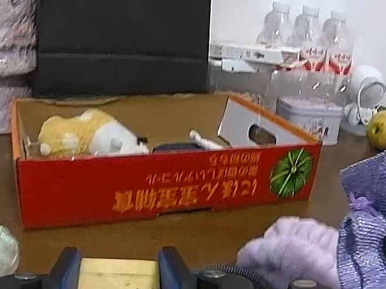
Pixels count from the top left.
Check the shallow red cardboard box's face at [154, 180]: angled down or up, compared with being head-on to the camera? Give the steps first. Normal (right, down, forward): x=0.39, y=0.39, z=-0.83
Result: down
